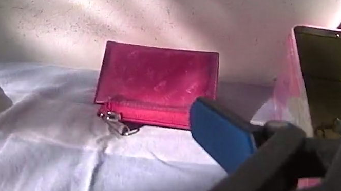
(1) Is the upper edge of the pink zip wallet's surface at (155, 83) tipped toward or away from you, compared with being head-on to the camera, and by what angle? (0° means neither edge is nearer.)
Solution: 28° away.
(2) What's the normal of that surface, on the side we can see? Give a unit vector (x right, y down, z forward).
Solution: (0.04, -0.45, -0.89)
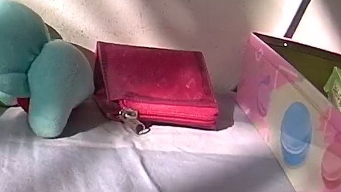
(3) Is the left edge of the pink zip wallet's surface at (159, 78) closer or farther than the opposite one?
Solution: Closer.
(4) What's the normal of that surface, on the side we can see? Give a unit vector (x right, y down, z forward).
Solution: (0.31, -0.59, -0.74)
